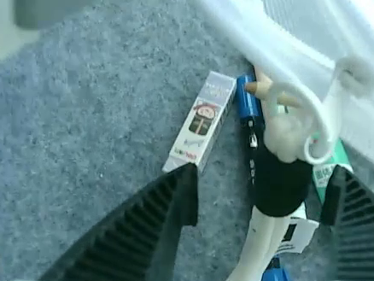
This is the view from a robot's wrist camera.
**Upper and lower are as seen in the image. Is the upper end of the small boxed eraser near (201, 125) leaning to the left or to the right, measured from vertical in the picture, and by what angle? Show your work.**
Ends: upper (225, 74); lower (178, 178)
Result: To the right by 24 degrees

